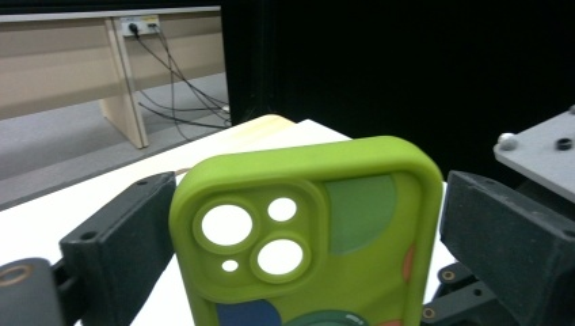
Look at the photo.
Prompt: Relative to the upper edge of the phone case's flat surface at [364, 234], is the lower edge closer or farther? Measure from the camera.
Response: farther

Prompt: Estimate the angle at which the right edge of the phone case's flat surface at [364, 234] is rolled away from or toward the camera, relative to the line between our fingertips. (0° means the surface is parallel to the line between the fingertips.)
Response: 6° away from the camera

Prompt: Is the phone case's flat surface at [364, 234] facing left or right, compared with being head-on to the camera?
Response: right

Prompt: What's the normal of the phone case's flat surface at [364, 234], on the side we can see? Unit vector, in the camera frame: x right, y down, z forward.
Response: x=0.11, y=0.29, z=-0.95

